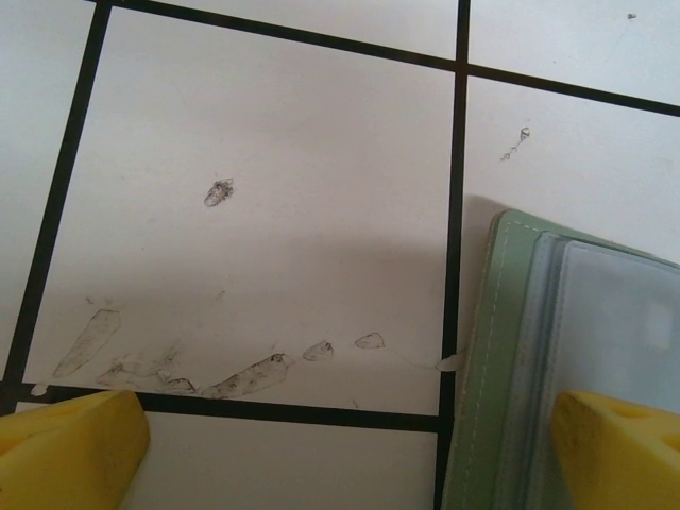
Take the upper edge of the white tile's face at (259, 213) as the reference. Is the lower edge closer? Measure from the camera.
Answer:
Yes
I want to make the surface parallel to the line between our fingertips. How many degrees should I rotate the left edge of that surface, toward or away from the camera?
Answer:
Turn it away from the camera by 9 deg
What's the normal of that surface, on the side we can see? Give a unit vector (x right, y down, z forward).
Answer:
[0.16, -0.18, -0.97]
